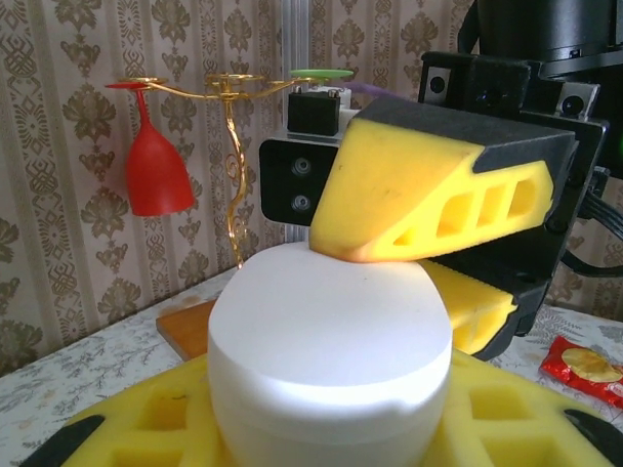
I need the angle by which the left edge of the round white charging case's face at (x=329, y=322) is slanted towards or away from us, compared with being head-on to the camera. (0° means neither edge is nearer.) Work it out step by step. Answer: Normal (right, down, forward): [0.02, -0.91, -0.42]
Result: towards by 3°
